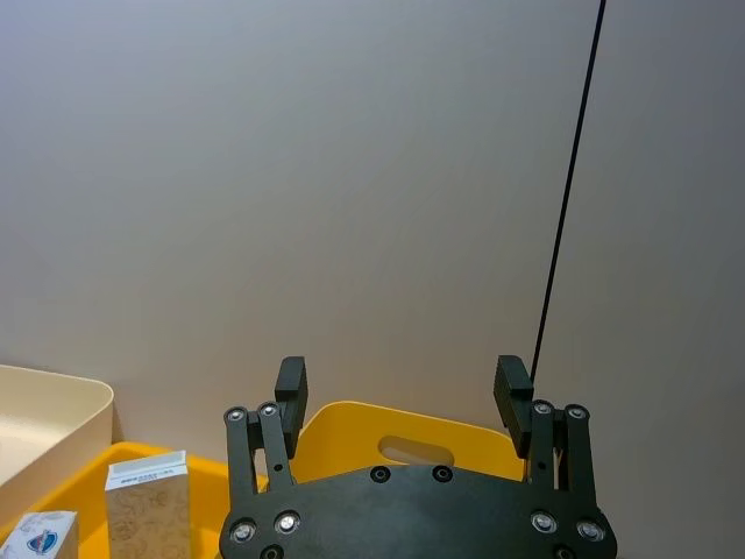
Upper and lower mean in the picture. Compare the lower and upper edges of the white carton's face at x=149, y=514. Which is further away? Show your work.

Normal (right, down, forward): x=0.44, y=0.24, z=-0.87
Result: lower

